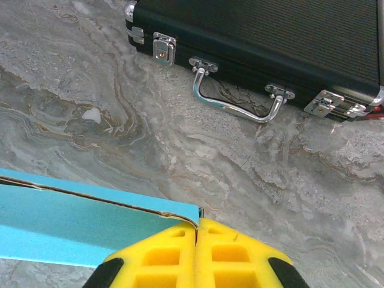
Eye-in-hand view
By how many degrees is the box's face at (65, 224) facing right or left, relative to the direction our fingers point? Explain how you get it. Normal (right, down, forward): x=-0.01, y=0.43, z=-0.90
Fingers: x=0.00, y=-0.43, z=0.91
Result: 0 degrees
